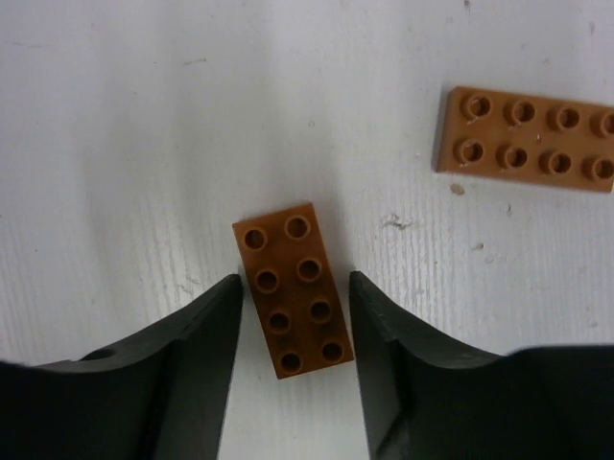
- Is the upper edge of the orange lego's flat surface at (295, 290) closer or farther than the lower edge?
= closer
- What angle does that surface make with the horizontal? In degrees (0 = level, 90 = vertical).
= 1°
